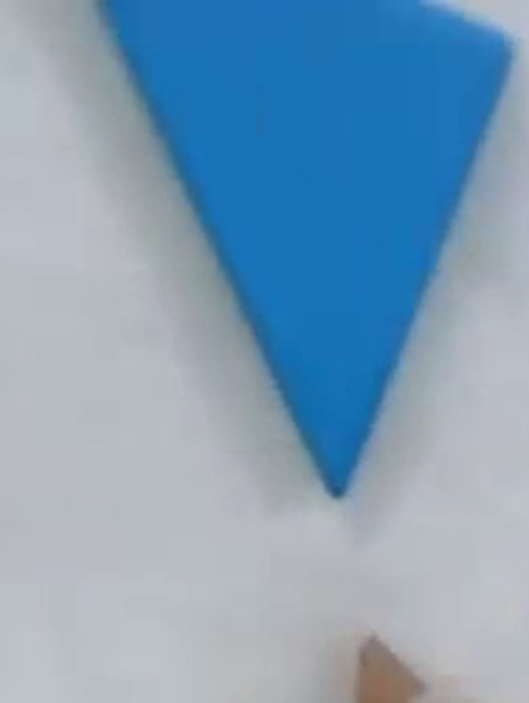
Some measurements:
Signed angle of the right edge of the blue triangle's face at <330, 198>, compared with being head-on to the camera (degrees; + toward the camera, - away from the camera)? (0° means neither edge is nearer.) 7
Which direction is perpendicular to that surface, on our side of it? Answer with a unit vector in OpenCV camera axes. x=-0.17, y=0.14, z=-0.98
